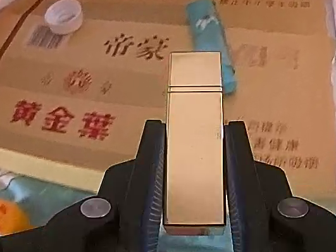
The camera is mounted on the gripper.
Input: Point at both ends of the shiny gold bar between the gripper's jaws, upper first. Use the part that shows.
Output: column 194, row 52 and column 193, row 234
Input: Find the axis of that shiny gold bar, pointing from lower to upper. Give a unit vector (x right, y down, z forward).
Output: [0.04, -0.89, 0.46]
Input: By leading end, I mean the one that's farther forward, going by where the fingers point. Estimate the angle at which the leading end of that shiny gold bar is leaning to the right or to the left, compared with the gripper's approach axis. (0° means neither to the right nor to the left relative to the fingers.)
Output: 0 degrees
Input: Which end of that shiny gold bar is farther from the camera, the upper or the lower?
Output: Upper
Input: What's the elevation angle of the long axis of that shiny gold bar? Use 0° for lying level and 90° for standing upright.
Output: 7 degrees
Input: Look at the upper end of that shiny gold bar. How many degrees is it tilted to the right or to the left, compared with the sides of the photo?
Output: 0 degrees
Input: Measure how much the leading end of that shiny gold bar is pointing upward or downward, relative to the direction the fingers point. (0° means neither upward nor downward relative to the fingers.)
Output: Up by 34 degrees
